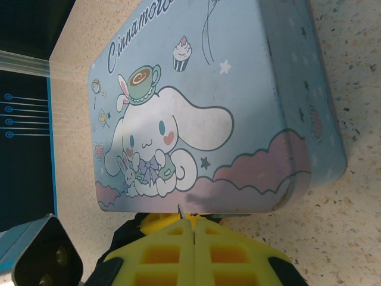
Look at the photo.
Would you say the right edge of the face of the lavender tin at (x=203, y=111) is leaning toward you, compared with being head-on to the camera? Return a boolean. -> True
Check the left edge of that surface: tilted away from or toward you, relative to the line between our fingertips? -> Away
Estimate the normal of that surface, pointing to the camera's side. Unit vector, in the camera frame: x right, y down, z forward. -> x=-0.74, y=0.00, z=-0.68
